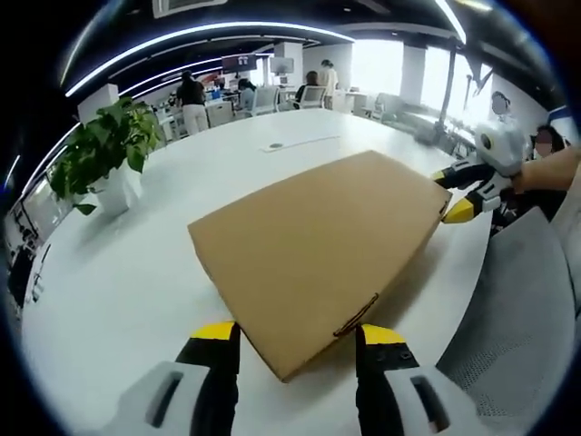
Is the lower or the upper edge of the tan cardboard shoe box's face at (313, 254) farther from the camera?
Upper.
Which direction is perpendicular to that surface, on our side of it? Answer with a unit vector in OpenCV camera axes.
[-0.04, -0.73, -0.68]
